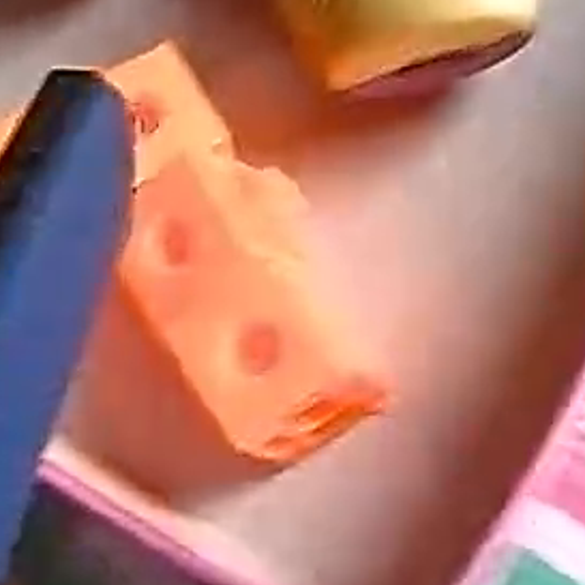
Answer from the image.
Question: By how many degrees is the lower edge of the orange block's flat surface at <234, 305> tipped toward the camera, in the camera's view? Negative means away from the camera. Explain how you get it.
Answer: Normal (right, down, forward): (-0.24, -0.19, -0.95)
Result: 11

